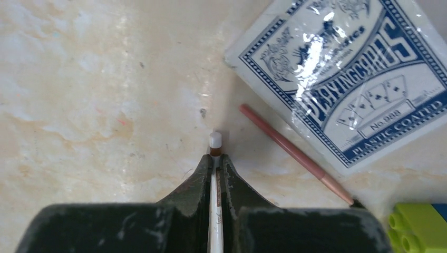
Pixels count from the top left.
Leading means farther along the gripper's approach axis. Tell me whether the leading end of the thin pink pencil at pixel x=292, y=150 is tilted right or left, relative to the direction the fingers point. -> Left.
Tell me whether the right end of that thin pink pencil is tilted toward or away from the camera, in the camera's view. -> Away.
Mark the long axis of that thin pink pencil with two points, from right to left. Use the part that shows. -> x=354, y=203 and x=240, y=105
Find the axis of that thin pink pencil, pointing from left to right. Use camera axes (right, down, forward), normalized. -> x=0.76, y=0.63, z=0.16
